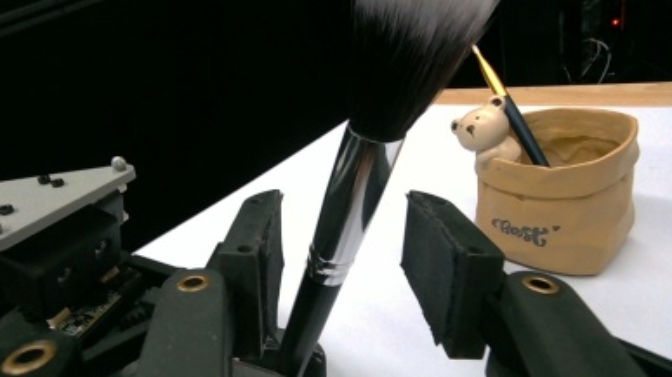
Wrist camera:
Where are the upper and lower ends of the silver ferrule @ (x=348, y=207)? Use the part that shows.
(x=376, y=130) and (x=320, y=282)
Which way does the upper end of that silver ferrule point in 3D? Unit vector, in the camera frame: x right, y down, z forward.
x=0.28, y=-0.83, z=-0.49
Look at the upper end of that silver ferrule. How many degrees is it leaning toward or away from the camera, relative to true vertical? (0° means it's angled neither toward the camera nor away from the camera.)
10 degrees toward.
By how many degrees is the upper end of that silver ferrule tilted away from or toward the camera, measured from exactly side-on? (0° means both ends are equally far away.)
33 degrees toward.
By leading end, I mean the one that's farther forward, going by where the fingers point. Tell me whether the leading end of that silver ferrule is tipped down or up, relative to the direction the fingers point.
Down.
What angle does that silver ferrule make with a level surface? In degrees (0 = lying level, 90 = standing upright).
54 degrees.
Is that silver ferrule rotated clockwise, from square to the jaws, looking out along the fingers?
Yes.
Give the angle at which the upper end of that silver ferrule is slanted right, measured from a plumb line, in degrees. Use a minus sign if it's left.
35
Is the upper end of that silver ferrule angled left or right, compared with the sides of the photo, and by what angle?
20 degrees right.
